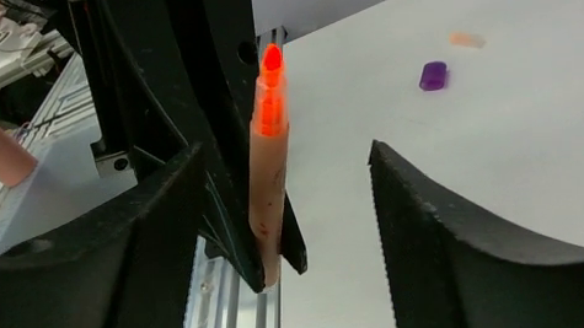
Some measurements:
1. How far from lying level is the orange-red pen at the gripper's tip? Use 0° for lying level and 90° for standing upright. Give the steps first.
Ends: lower <263, 288>; upper <274, 44>
Axis, upper to lower (right, down, forward): x=-0.06, y=0.74, z=0.67
Up: x=-0.45, y=-0.61, z=-0.65
Result: 59°
